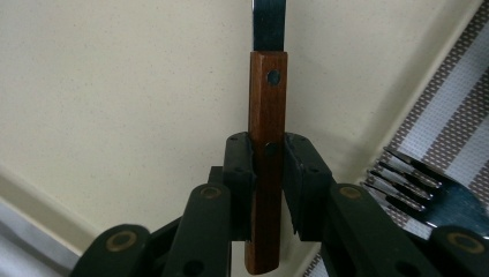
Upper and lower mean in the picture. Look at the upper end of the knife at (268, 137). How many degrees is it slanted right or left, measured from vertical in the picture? 1 deg right
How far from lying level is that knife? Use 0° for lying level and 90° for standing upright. 5 deg
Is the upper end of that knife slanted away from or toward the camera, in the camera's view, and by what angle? 13 deg toward the camera
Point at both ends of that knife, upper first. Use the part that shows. (270, 0) and (266, 275)
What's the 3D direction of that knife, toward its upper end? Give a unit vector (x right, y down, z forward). (0.00, -0.98, -0.18)
